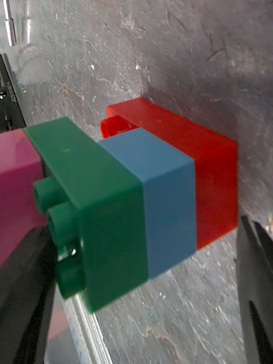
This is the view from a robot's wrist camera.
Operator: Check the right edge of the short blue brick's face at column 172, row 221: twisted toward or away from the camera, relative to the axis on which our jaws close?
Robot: Away.
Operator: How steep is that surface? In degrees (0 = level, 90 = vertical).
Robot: 89 degrees.
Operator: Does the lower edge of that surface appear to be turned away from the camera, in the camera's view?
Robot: Yep.
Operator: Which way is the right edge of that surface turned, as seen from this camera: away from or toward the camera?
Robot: Away.
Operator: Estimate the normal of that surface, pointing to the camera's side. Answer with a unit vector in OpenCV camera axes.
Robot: x=0.50, y=0.40, z=-0.77
